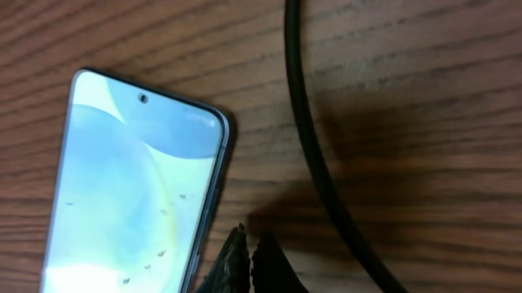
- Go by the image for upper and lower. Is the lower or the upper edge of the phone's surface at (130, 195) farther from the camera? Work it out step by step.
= Normal (right, down, forward): (-0.25, 0.15, -0.96)
Result: the lower edge
